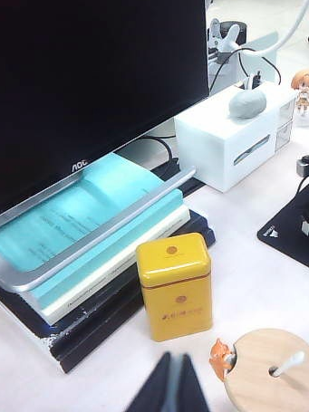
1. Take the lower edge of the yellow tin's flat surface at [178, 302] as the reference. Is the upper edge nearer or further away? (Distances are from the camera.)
nearer
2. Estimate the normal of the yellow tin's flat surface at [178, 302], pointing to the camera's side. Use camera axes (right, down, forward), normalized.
x=0.14, y=0.64, z=-0.76
